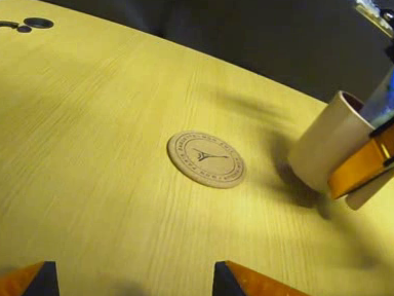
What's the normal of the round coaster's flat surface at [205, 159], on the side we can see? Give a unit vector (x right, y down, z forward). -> [0.39, -0.74, -0.55]
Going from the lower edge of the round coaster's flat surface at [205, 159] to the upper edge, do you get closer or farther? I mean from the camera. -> farther
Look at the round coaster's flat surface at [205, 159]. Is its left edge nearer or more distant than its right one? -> nearer
